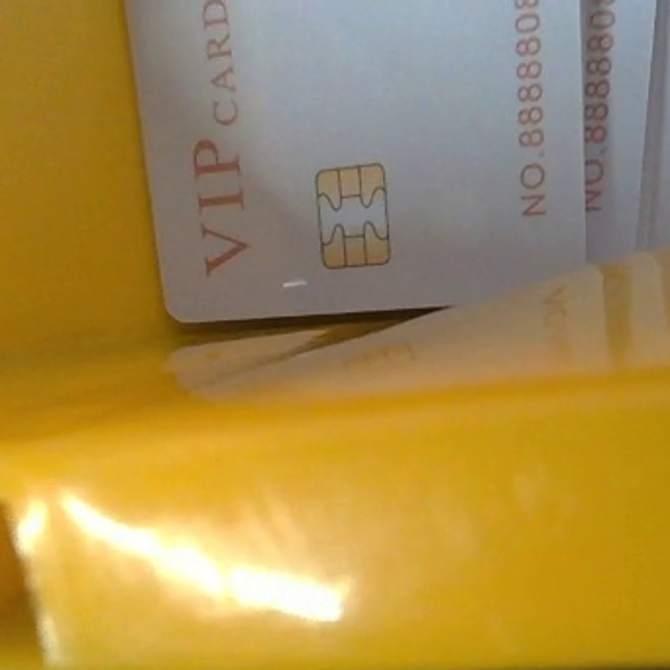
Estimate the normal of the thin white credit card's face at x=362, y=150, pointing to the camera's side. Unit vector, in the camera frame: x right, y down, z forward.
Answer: [-0.39, 0.06, -0.92]
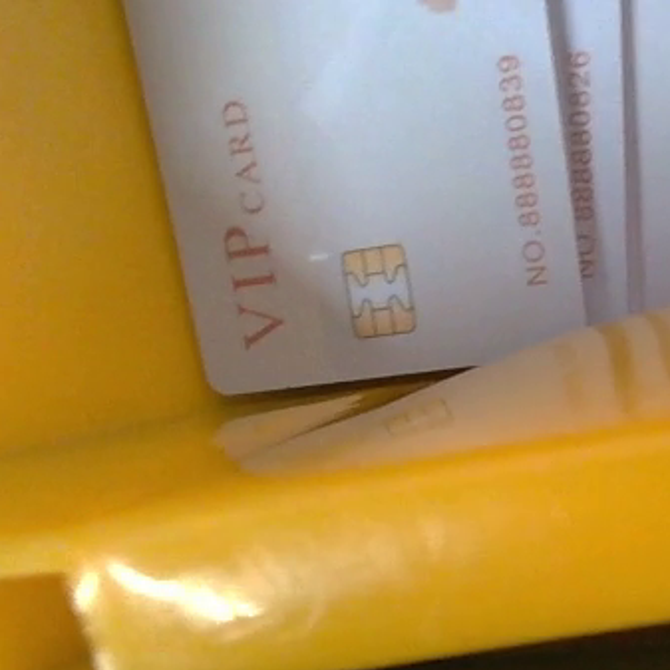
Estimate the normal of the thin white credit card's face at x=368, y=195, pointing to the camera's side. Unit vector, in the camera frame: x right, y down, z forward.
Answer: [-0.46, 0.04, -0.89]
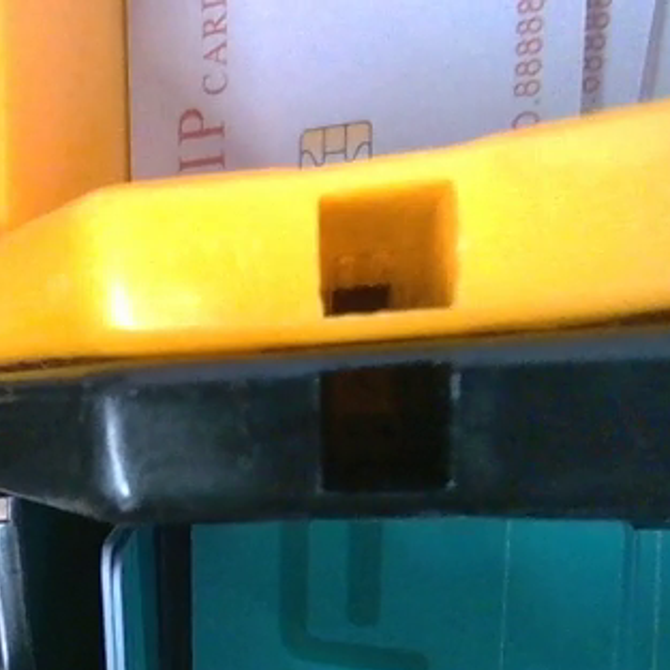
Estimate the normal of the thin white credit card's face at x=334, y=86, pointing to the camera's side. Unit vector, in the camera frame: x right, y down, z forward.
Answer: [-0.11, -0.04, -0.99]
